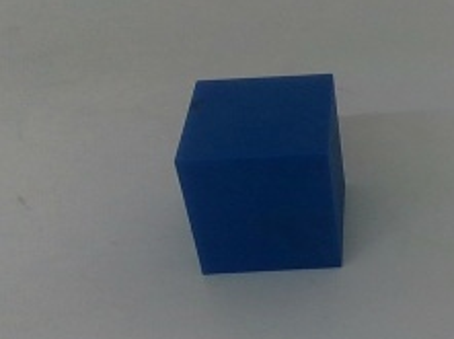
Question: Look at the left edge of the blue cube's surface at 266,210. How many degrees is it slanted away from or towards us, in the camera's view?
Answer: 3° away from us

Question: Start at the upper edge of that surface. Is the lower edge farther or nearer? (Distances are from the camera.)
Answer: farther

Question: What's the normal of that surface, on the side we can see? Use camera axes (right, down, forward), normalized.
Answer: x=-0.07, y=0.62, z=-0.78

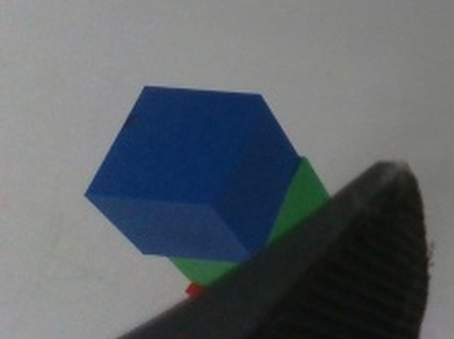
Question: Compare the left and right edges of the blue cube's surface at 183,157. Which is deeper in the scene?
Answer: the left edge

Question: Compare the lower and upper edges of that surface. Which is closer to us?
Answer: the lower edge

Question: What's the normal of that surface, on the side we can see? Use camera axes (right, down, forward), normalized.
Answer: x=-0.37, y=-0.46, z=-0.81

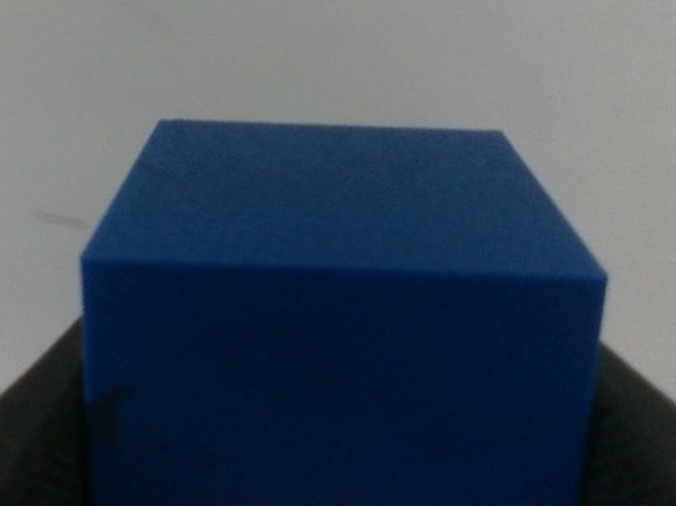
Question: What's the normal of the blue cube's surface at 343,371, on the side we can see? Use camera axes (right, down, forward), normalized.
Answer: x=0.06, y=0.33, z=-0.94

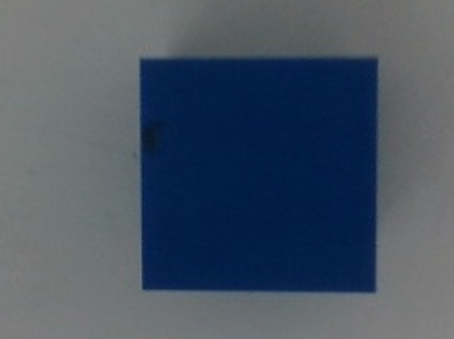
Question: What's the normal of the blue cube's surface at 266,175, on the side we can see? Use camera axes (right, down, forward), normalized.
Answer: x=-0.01, y=0.08, z=-1.00

